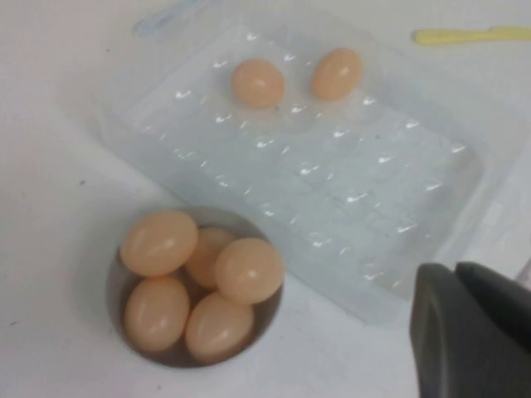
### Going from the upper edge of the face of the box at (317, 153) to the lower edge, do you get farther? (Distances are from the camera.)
no

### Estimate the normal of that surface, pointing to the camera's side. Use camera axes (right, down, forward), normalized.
(0.09, -0.54, -0.83)

